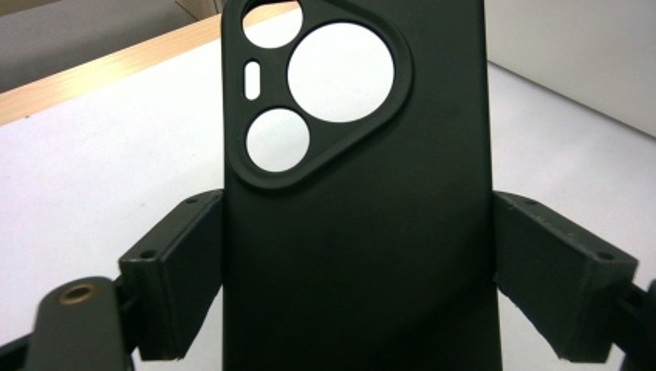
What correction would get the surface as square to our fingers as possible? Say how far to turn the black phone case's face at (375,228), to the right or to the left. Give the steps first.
Normal (right, down, forward): x=-0.02, y=0.02, z=-1.00
Fingers: x=0.00, y=-0.30, z=0.95
Result: turn it 1° right
